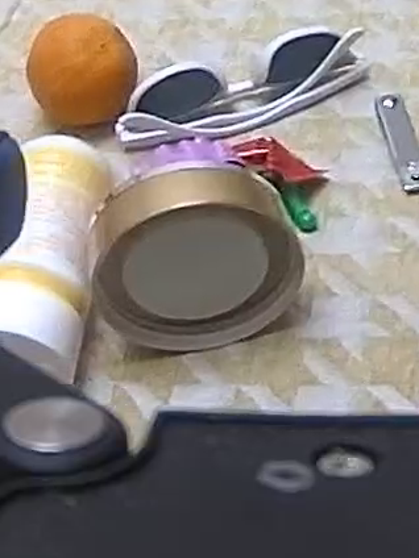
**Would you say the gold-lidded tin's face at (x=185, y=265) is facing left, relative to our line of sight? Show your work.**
Normal (right, down, forward): [0.21, 0.73, -0.65]
Result: Nope

